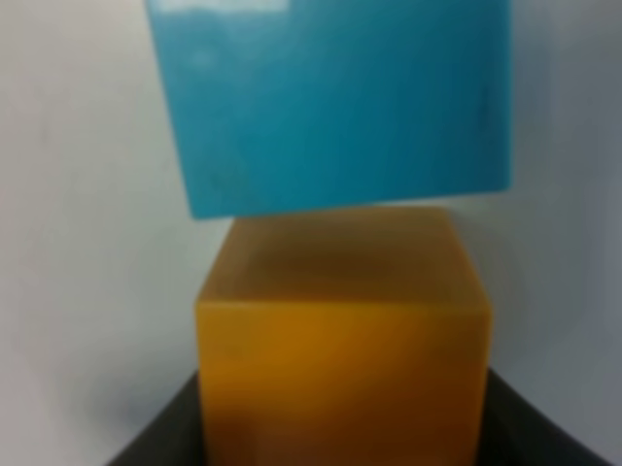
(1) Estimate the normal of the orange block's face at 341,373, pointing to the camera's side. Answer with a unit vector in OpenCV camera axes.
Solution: x=-0.05, y=0.38, z=-0.92
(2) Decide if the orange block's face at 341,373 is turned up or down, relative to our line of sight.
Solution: down
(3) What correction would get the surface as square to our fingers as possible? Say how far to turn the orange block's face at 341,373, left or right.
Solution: turn it 5° right
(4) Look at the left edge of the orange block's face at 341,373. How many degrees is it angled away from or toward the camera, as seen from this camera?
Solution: 1° away
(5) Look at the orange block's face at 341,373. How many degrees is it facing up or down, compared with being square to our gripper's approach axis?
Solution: 0°
